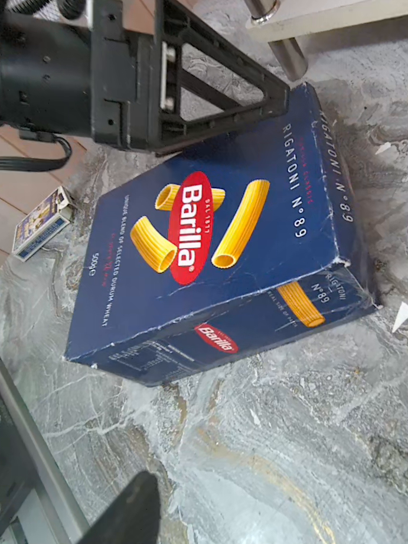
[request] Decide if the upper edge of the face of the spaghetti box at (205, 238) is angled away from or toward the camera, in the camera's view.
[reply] away
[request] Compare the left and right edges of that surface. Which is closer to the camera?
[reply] right
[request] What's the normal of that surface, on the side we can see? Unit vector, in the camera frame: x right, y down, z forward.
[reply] (-0.59, -0.47, -0.66)
